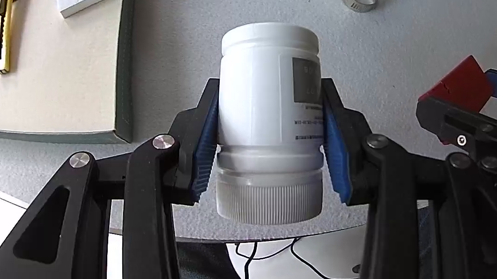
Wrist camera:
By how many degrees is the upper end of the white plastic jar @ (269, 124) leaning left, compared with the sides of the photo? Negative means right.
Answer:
1
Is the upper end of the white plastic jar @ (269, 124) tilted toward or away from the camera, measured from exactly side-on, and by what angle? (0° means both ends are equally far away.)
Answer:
away from the camera by 4°
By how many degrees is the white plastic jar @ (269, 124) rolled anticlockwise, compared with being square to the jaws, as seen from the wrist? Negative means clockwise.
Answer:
1
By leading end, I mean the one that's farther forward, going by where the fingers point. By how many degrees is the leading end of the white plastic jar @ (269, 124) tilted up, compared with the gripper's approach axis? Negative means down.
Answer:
50
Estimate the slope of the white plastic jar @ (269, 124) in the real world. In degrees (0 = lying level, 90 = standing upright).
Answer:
11°
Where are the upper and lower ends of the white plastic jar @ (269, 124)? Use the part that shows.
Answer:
(268, 23) and (271, 224)
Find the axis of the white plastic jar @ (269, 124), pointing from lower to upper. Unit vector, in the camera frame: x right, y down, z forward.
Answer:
x=0.00, y=-1.00, z=0.00
